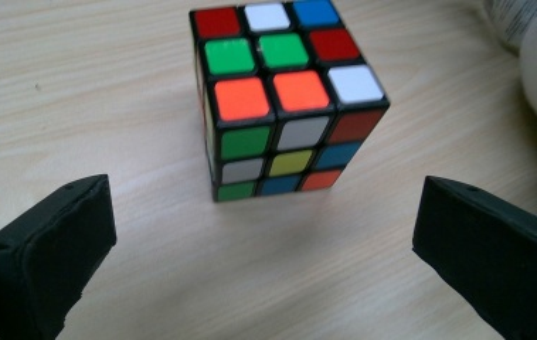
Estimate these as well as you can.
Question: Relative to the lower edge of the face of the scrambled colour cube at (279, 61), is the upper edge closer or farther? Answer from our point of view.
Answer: farther

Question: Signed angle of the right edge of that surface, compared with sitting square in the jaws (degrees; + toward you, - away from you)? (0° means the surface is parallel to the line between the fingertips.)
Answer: -1

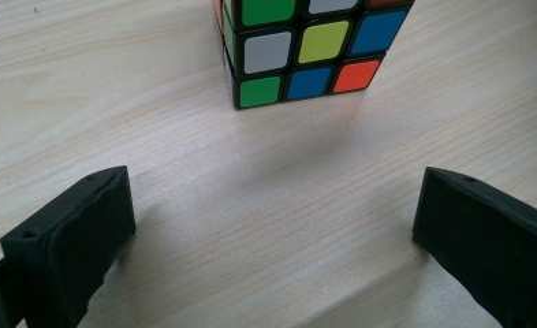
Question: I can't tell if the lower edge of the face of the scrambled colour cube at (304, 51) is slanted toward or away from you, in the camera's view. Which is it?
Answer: away

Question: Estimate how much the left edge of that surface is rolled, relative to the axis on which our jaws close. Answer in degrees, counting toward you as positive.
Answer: 11

